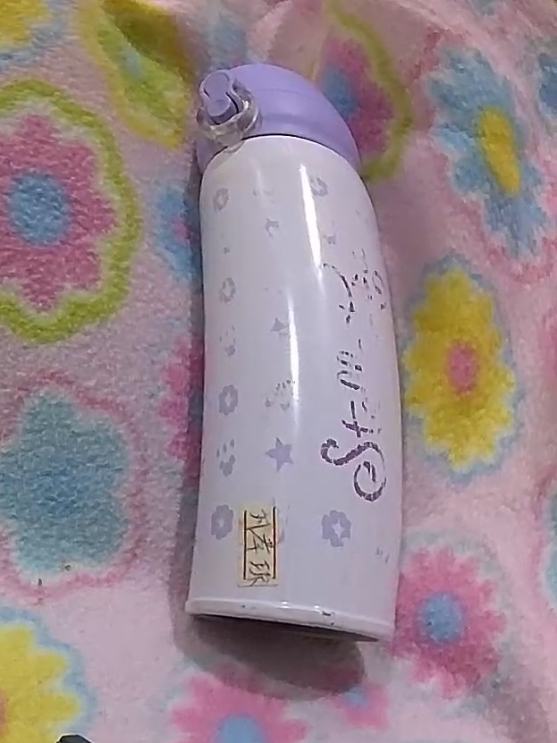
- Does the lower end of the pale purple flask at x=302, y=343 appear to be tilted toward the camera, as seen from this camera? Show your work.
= Ends: lower x=289, y=629; upper x=259, y=63
Axis, upper to lower (right, down, forward): (-0.03, 0.91, -0.42)
Result: Yes.
